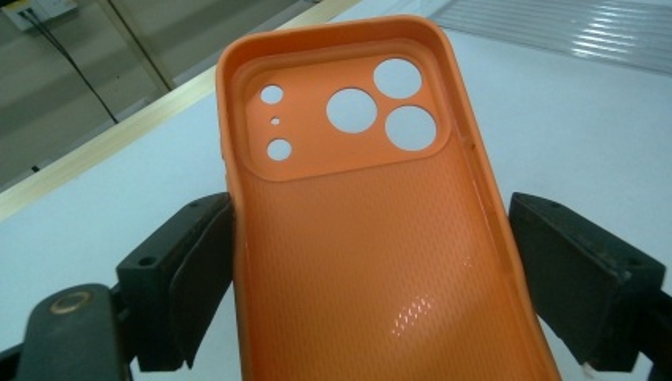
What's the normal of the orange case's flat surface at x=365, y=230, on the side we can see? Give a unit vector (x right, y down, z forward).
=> (-0.01, -0.30, -0.96)
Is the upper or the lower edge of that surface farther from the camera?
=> upper
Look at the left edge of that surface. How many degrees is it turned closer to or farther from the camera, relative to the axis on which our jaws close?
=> 0°
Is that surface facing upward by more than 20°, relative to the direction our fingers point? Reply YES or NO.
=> YES
